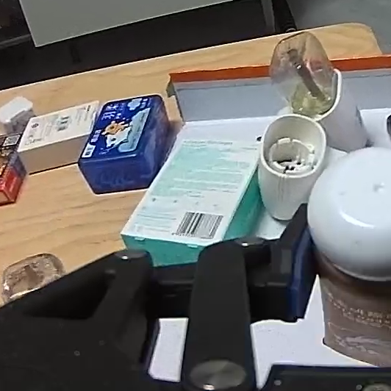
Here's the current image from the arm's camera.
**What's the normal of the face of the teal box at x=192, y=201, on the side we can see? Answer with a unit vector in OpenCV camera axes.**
[-0.28, -0.73, -0.63]

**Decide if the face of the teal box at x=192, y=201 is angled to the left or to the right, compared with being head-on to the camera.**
Left.

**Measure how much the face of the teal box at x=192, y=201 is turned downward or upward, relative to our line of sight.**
49 degrees up.

